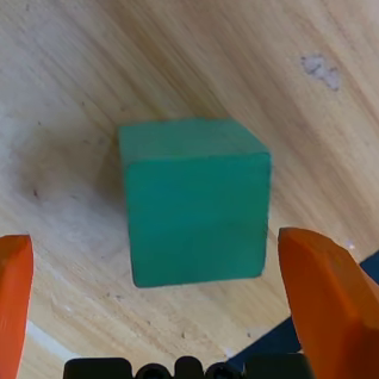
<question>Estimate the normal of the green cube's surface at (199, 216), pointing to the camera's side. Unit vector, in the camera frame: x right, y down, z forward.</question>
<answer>x=0.18, y=0.35, z=-0.92</answer>
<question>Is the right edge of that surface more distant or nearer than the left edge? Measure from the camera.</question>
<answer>more distant</answer>
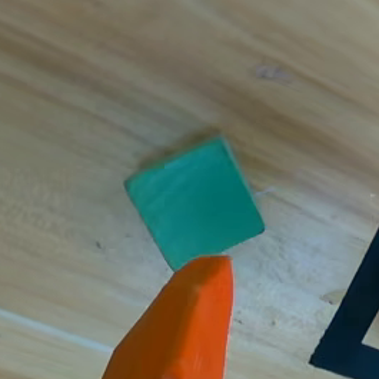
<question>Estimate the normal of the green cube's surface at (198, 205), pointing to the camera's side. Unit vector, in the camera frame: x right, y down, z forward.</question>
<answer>x=-0.07, y=0.15, z=-0.99</answer>
